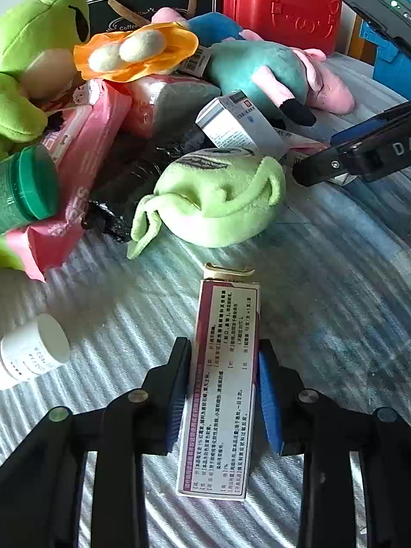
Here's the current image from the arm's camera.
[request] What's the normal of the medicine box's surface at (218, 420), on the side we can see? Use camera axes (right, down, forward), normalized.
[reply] x=0.00, y=-0.42, z=-0.91
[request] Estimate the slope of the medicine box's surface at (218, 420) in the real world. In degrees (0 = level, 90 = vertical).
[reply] 5°
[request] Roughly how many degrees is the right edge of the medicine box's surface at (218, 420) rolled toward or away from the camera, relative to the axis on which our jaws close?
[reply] 2° away
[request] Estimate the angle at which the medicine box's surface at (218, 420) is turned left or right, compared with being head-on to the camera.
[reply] 2° right
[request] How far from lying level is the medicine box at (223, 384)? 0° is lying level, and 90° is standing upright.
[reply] 4°
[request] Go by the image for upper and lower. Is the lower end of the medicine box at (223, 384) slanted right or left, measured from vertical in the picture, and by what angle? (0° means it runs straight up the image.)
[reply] 5° left
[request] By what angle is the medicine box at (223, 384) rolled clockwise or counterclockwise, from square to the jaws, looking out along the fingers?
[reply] 6° clockwise
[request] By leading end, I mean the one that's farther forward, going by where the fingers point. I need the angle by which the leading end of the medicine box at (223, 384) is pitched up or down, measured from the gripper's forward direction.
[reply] 50° up
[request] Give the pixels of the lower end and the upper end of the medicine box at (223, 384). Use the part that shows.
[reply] (212, 499) and (232, 267)
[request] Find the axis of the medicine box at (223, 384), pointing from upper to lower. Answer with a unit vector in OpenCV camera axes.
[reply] x=-0.11, y=0.89, z=-0.43
